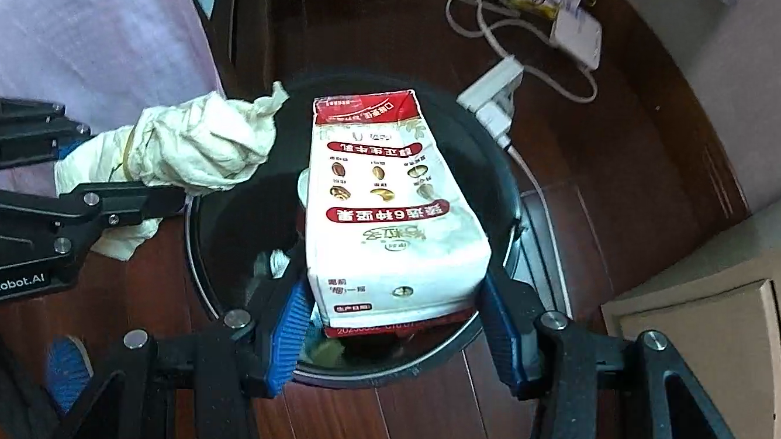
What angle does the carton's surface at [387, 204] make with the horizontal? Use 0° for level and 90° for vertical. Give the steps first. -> Normal (right, down, forward): x=0.01, y=-0.73, z=-0.69
Up: x=0.01, y=-0.28, z=-0.96
Result: 30°
